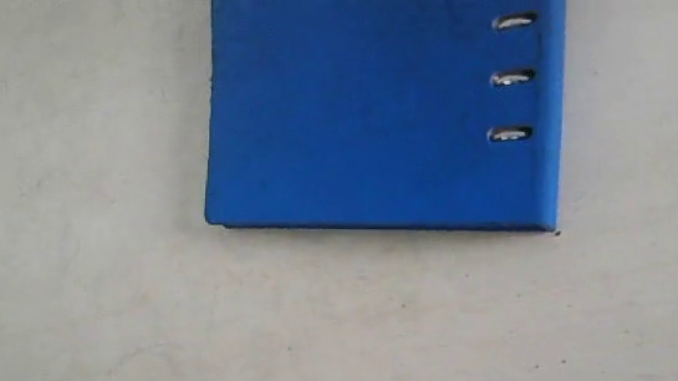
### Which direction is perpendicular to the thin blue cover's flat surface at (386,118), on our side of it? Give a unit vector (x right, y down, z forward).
x=-0.50, y=-0.16, z=-0.85

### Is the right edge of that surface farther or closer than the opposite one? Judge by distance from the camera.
Closer.

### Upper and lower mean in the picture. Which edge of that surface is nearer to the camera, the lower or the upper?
Lower.

